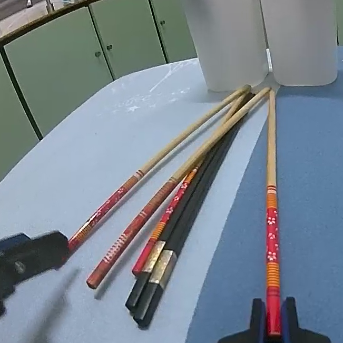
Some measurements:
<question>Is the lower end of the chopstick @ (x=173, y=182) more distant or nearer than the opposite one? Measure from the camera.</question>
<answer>Nearer</answer>
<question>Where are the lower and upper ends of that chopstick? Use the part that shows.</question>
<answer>(x=88, y=285) and (x=268, y=87)</answer>
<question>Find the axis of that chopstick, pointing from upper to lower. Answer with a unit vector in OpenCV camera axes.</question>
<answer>x=-0.56, y=0.57, z=-0.60</answer>
